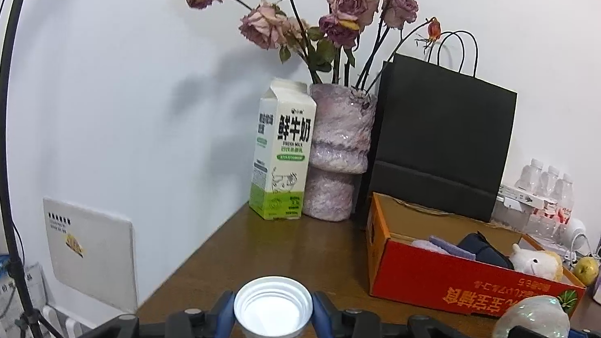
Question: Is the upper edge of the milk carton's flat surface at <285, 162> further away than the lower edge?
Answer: no

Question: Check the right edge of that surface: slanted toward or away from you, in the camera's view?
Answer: away

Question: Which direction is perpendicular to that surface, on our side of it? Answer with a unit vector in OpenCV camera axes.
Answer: [0.49, 0.22, -0.84]

